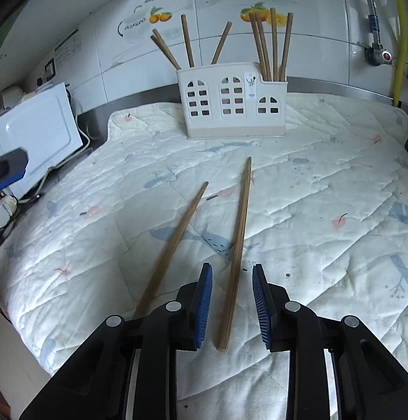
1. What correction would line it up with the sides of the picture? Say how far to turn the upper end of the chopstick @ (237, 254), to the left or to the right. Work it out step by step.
Ends: upper (249, 156); lower (223, 351)
Result: Turn it 8 degrees left.
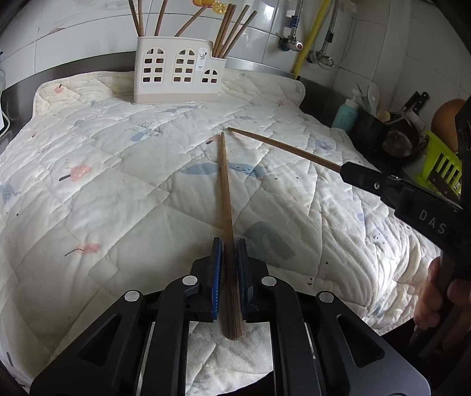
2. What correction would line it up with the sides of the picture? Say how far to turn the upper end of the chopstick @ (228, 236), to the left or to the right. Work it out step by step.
Ends: upper (221, 132); lower (235, 339)
Result: Turn it 4 degrees right.
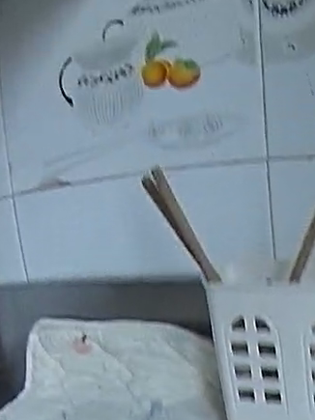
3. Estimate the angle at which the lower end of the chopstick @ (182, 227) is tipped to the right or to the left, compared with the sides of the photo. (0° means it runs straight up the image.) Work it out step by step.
Ends: lower (216, 284); upper (147, 171)
Result: 32 degrees right.
